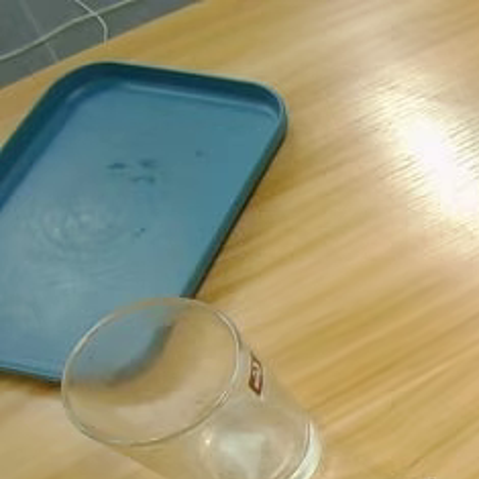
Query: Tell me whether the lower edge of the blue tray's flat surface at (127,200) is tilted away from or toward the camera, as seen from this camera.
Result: toward the camera
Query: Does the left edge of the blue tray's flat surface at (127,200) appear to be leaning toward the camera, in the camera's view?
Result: no
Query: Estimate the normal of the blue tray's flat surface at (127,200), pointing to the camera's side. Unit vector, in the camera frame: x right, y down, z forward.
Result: x=-0.39, y=-0.65, z=-0.66
